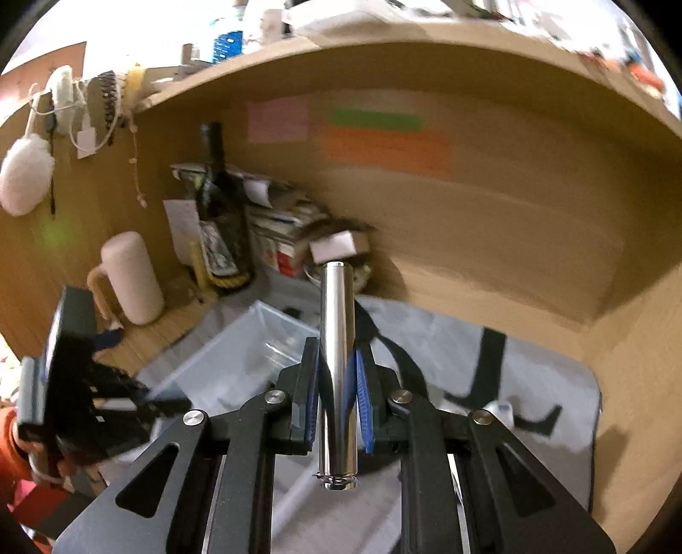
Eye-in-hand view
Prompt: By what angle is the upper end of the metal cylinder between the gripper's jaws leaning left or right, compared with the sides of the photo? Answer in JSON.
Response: {"direction": "left", "degrees": 1}

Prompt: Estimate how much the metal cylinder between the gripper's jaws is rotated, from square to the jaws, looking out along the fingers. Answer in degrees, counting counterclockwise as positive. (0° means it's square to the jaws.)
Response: 2

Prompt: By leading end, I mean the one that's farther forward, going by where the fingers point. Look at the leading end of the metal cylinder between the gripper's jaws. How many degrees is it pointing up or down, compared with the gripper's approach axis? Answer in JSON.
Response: {"direction": "up", "degrees": 51}

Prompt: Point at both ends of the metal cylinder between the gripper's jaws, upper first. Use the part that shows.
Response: column 335, row 261 and column 341, row 489

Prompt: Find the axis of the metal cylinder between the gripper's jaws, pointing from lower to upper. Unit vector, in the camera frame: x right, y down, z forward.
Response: [-0.03, -0.90, 0.44]

